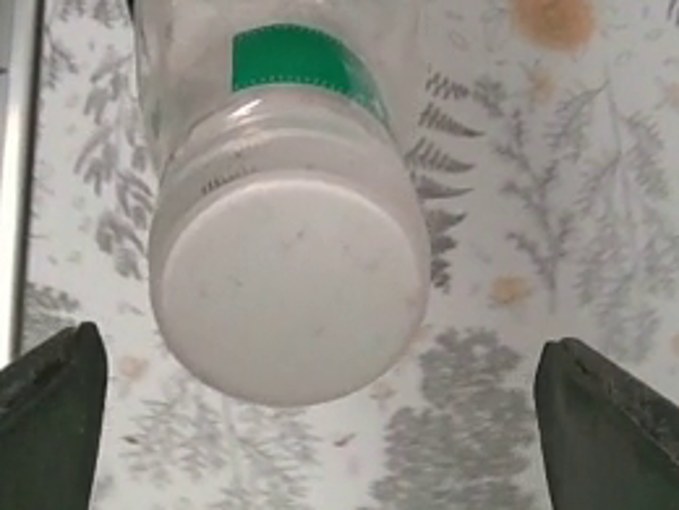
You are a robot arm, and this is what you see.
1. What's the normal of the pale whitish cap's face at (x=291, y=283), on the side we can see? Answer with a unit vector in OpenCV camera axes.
(0.11, 0.47, -0.88)
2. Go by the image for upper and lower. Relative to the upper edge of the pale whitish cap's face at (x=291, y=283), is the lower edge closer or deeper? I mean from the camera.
Deeper
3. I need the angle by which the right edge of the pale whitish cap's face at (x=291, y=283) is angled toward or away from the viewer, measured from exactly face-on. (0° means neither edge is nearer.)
Away from the viewer by 5 degrees
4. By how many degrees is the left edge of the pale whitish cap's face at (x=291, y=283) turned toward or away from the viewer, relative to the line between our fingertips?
Toward the viewer by 6 degrees
